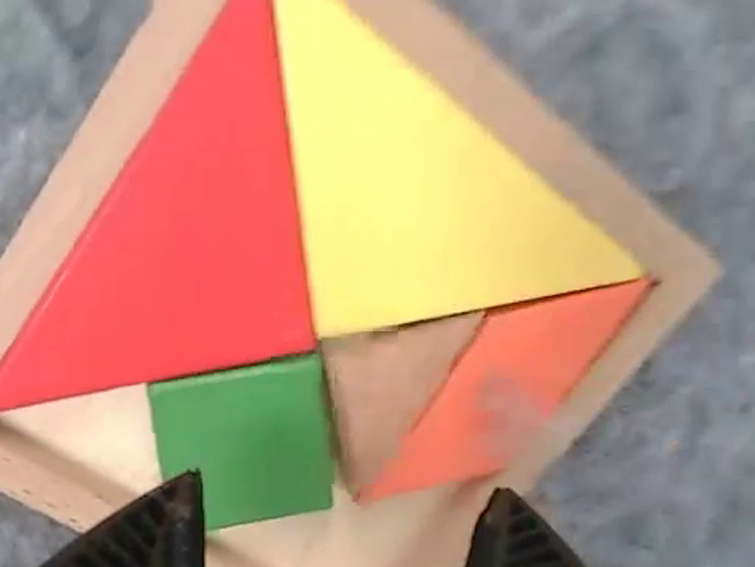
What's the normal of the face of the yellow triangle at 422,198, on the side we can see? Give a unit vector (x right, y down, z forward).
x=0.33, y=0.18, z=-0.93
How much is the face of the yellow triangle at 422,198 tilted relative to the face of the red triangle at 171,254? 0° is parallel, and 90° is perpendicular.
1°
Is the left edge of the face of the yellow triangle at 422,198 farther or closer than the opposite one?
closer
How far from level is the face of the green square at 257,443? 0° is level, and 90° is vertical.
1°
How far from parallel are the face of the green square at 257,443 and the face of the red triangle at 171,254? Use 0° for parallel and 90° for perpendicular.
1°
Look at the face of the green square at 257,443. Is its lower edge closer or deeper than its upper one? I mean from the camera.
deeper
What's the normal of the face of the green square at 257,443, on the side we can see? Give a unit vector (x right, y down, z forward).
x=0.30, y=0.18, z=-0.94
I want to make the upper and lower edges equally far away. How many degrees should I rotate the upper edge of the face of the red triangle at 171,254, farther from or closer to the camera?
turn it 9° farther from the camera
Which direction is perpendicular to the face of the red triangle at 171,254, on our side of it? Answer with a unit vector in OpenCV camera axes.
x=0.31, y=0.20, z=-0.93
